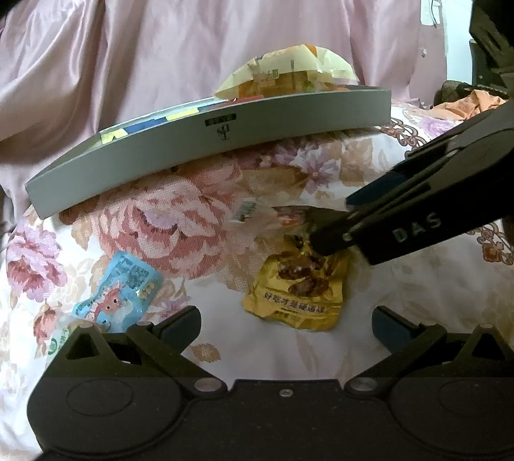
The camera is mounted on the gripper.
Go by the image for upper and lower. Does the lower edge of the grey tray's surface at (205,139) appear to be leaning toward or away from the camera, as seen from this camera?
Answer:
Away.
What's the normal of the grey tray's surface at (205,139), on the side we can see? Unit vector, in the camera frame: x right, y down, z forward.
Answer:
(0.28, 0.57, -0.77)
